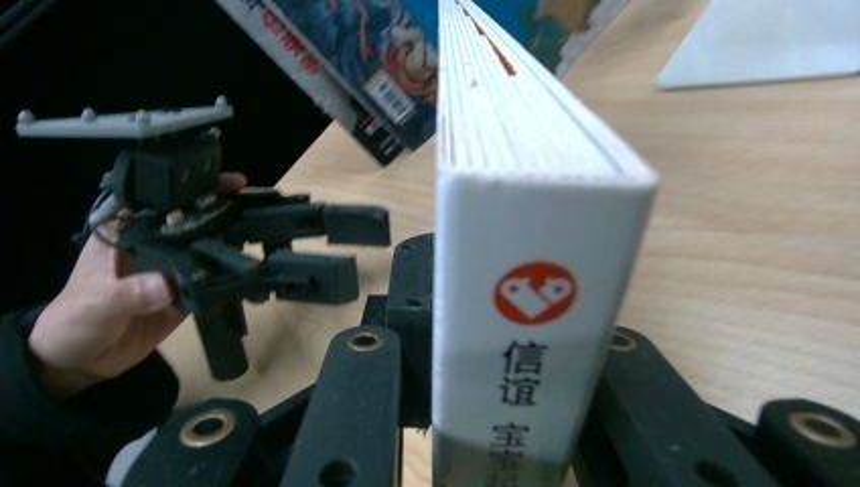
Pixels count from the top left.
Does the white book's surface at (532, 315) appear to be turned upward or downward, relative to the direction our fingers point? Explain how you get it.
Normal (right, down, forward): (-0.07, 0.55, -0.83)
Fingers: (-0.01, -0.31, 0.95)
Result: Downward
